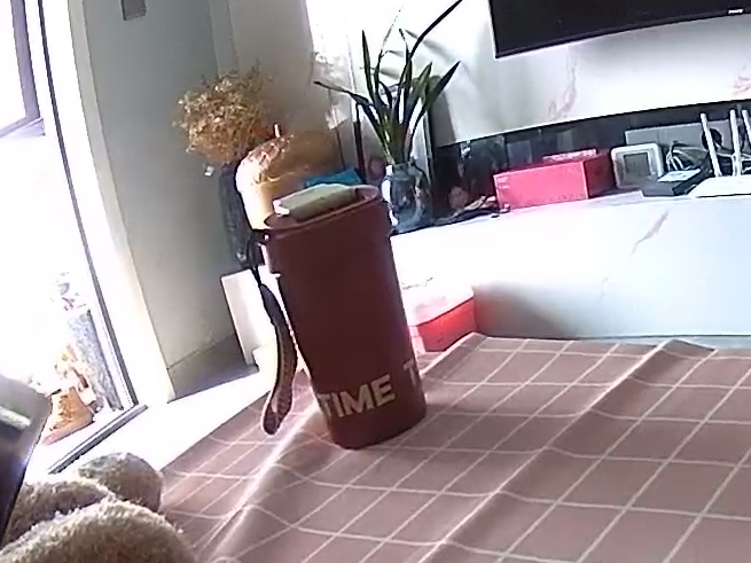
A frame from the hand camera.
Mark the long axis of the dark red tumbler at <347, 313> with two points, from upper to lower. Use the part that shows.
<314, 185> and <385, 441>

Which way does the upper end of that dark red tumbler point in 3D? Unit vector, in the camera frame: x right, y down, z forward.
(-0.28, -0.95, -0.16)

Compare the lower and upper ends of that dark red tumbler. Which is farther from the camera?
Lower

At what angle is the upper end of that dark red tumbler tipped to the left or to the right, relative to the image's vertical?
Left by 16°

